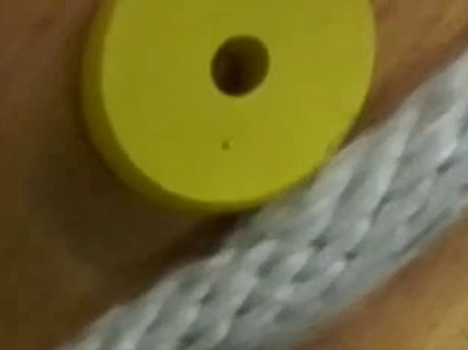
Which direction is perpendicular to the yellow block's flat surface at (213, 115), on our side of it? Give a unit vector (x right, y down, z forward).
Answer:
[0.33, -0.05, -0.94]
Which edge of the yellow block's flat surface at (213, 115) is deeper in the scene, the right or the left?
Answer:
Right
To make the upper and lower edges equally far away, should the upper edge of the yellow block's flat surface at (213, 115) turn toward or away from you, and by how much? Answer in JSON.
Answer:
{"turn": "toward", "degrees": 6}
